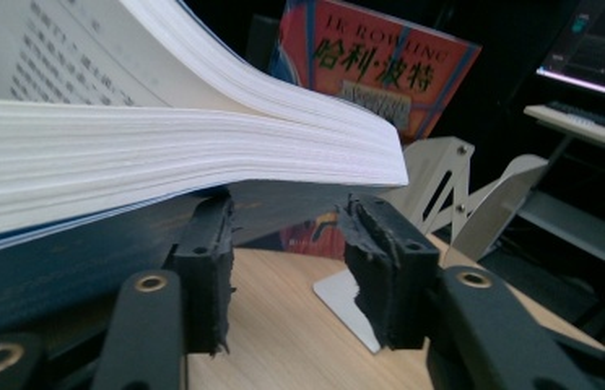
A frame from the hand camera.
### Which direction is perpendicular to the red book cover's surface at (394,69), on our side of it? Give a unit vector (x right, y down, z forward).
x=0.25, y=0.60, z=-0.76

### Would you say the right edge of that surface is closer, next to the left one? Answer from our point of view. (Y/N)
N

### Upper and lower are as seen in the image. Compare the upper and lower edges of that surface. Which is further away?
the lower edge

